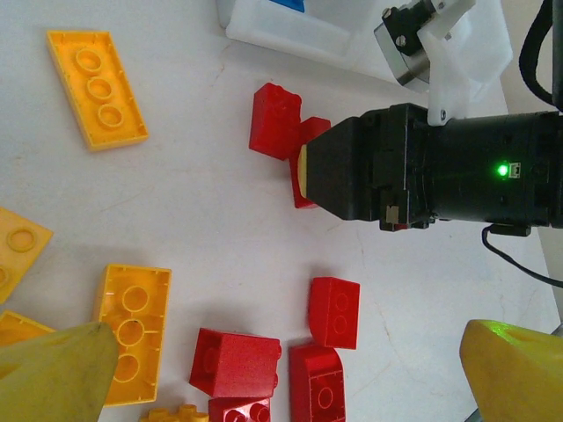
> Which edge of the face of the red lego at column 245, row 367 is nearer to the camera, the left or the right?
The left edge
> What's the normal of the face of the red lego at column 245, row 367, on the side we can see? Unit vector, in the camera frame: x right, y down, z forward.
(0.58, -0.17, -0.79)
